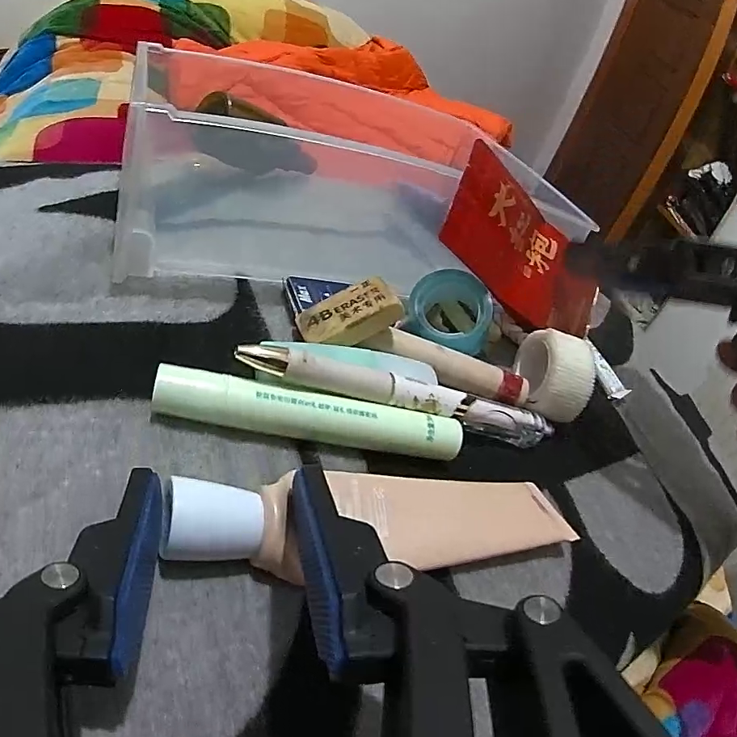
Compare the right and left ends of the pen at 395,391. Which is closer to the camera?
left
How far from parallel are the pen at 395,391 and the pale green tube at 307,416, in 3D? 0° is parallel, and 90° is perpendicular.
8 degrees
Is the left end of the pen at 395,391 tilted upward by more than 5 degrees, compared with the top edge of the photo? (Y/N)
Y
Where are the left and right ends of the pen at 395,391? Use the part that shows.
235,349 and 552,433
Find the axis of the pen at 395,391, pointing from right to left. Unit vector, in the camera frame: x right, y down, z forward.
(-0.85, -0.23, -0.47)
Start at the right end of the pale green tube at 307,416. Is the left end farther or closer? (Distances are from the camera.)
closer
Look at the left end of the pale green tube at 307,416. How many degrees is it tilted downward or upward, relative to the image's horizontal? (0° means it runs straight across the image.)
up by 10 degrees
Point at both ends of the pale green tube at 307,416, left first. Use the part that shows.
153,388 and 461,441
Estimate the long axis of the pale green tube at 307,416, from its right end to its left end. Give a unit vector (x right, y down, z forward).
(-0.92, -0.18, -0.36)
